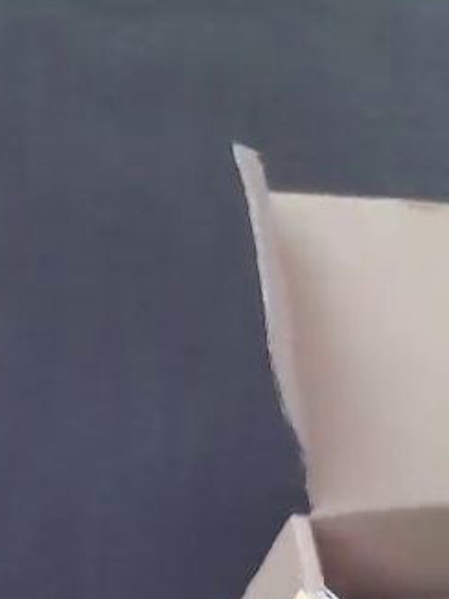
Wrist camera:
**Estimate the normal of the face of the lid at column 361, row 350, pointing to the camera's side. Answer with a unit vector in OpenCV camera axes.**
(0.27, -0.52, -0.81)

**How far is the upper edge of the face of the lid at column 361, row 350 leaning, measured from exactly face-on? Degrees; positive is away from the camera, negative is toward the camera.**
31

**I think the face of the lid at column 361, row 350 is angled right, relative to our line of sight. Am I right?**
yes

